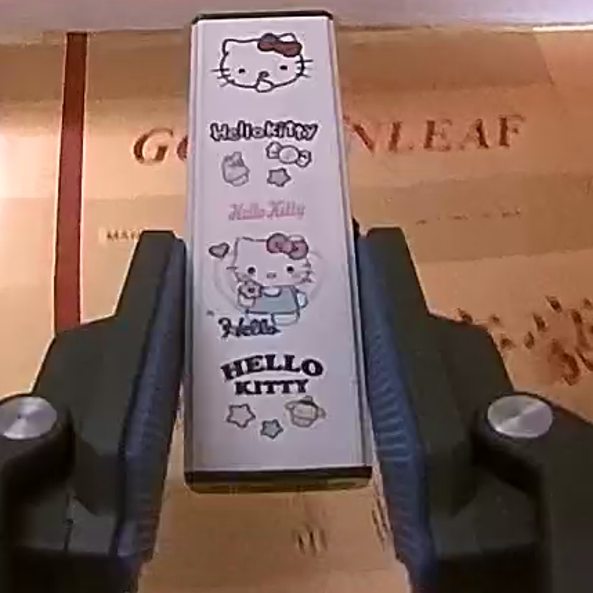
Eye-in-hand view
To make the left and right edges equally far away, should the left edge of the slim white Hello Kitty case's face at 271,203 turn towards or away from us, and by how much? Turn it 3 deg towards us
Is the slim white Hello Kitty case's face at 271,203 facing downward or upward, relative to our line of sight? Up
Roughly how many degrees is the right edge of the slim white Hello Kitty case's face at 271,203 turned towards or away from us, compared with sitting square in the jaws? 3 deg towards
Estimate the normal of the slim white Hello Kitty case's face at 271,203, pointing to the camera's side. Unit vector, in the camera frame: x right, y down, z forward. (-0.02, -0.33, -0.94)
